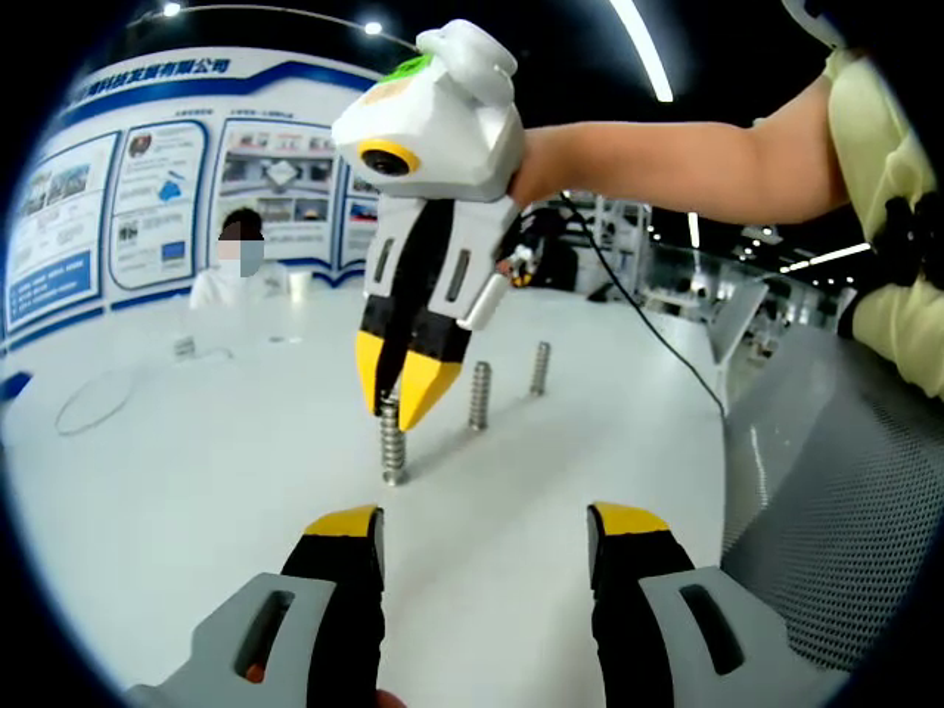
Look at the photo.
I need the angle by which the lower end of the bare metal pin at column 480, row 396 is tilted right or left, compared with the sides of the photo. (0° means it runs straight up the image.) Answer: 5 deg left
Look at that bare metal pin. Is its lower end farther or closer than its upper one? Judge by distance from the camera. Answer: Farther
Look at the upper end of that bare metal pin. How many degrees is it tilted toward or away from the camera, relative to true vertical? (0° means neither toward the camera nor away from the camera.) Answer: 0 deg
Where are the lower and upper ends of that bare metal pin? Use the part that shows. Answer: column 477, row 430 and column 483, row 361
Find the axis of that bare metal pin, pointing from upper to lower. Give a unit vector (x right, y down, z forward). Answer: (-0.07, 0.95, 0.32)
